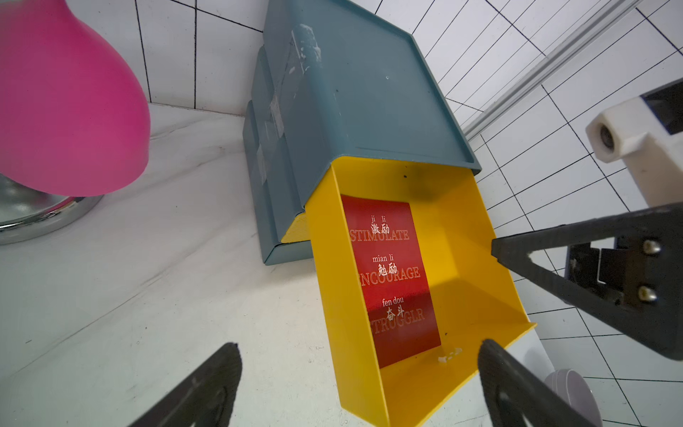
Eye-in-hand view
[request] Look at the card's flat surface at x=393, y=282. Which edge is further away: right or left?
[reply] The right edge.
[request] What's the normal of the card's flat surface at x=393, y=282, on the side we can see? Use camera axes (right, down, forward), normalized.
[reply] x=0.50, y=-0.32, z=-0.80
